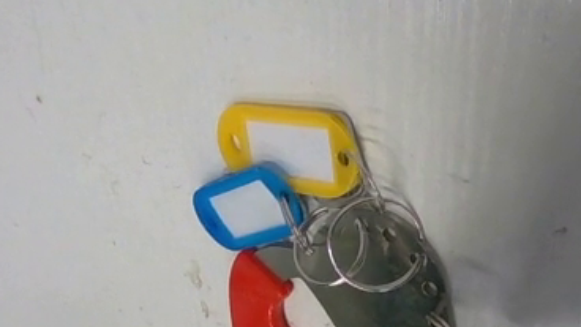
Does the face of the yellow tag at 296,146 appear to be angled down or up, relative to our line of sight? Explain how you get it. Normal (right, down, forward): x=-0.68, y=0.30, z=-0.67
Result: Down.
